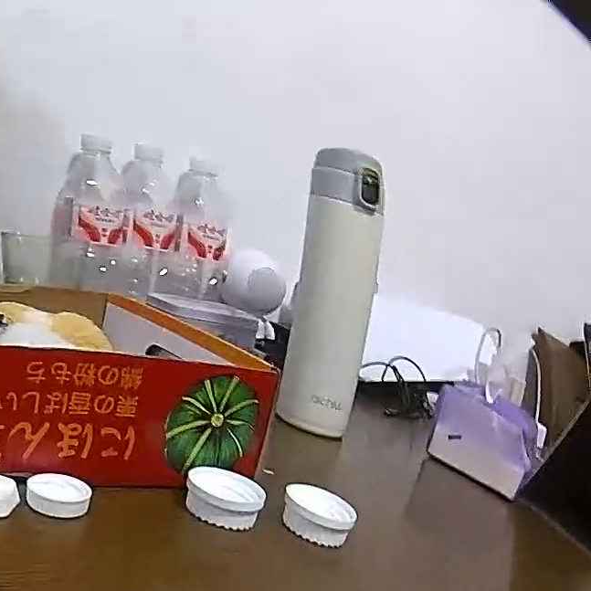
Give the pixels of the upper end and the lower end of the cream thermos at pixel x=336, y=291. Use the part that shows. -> x=353, y=149 and x=306, y=433
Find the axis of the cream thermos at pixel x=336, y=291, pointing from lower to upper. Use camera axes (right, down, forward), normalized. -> x=0.23, y=-0.97, z=-0.06
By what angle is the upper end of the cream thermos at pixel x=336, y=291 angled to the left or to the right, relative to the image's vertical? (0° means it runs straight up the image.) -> 9° to the right
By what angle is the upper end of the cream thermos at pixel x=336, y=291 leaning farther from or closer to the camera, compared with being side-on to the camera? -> 2° closer to the camera
